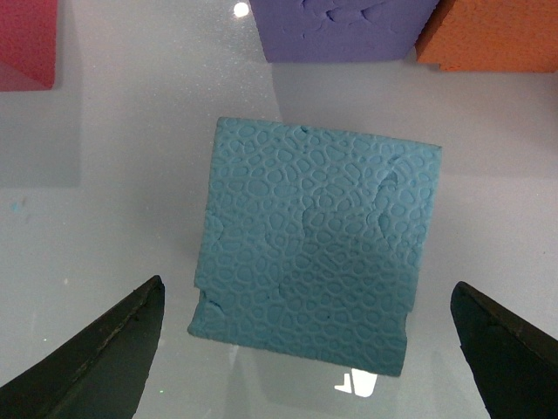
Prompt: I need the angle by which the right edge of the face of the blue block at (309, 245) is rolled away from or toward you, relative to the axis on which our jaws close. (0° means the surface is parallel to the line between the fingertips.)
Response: 5 deg toward

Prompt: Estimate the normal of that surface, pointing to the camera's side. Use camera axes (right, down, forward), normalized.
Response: [-0.08, -0.06, -0.99]

